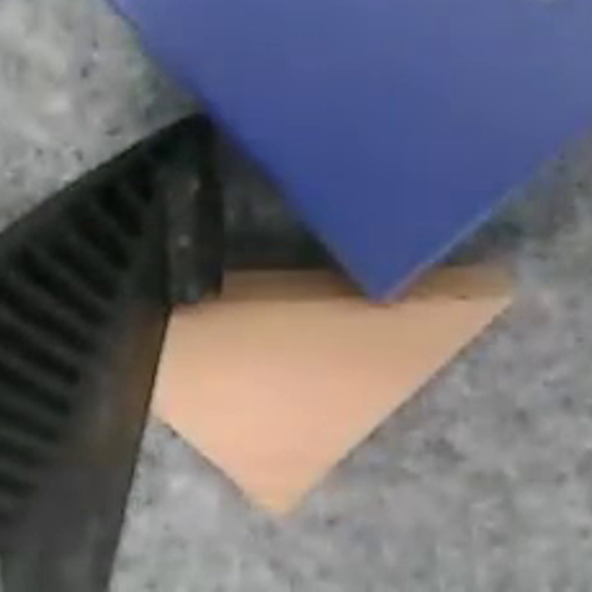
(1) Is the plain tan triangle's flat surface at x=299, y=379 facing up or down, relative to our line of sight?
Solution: Down
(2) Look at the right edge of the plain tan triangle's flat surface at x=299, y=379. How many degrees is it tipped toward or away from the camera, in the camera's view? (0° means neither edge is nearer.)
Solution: Toward the camera by 1°
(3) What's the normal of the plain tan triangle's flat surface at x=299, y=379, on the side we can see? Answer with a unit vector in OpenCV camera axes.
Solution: [-0.01, 0.42, -0.91]
